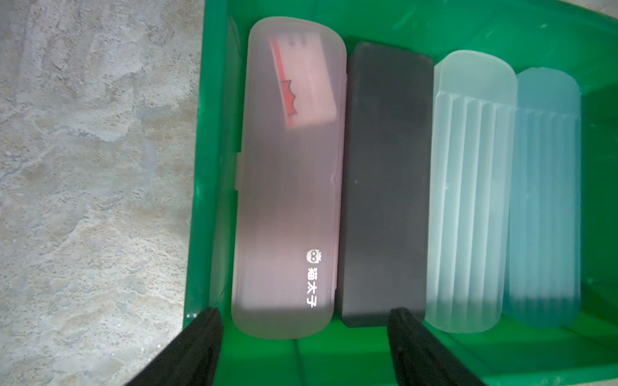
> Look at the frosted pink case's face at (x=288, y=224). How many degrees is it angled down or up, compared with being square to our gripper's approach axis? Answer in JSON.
{"direction": "up", "degrees": 29}
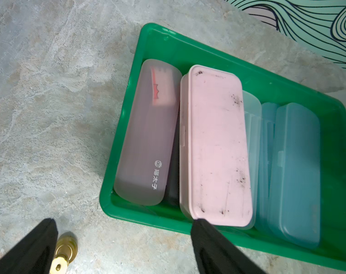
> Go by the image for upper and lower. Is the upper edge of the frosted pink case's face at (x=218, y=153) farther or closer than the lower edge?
farther
